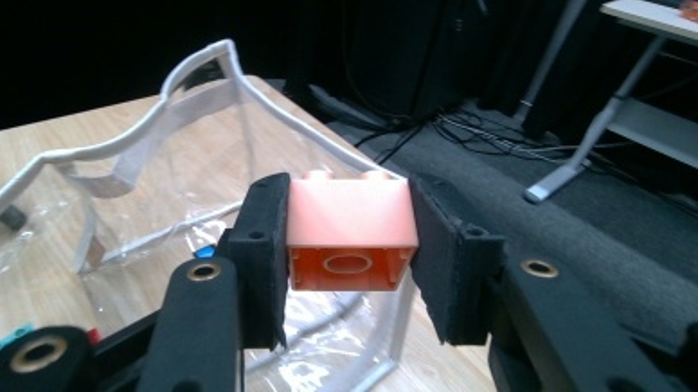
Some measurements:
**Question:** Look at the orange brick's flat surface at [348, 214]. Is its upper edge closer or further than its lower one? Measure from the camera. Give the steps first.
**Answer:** Normal (right, down, forward): (0.07, -0.52, -0.85)
Result: Further

